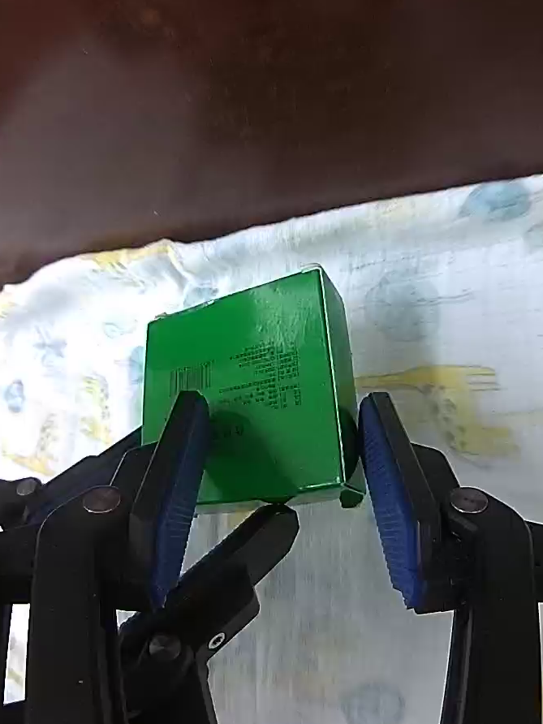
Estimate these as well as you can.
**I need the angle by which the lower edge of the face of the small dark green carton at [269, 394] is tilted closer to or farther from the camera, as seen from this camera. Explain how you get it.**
Normal (right, down, forward): [-0.43, -0.28, -0.86]
Result: 15 degrees closer to the camera.

